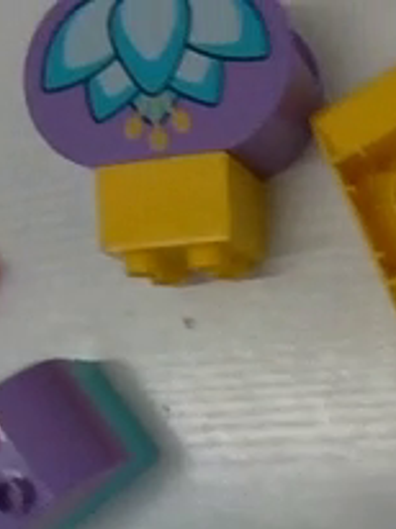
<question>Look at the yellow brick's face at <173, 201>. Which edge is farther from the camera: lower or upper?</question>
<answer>Upper</answer>
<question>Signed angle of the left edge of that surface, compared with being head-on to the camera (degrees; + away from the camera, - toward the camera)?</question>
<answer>21</answer>
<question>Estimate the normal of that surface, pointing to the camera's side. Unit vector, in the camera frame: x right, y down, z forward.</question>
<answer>x=-0.33, y=-0.11, z=-0.94</answer>
